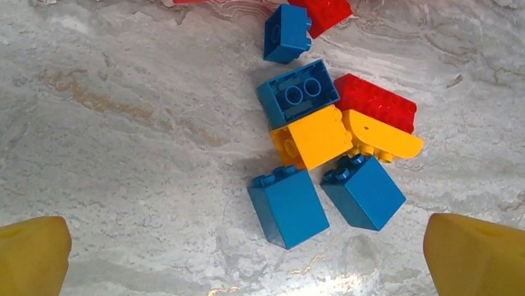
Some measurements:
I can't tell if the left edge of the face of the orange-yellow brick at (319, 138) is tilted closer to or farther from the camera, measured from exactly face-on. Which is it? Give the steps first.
Normal (right, down, forward): x=0.33, y=-0.13, z=-0.93
Result: closer
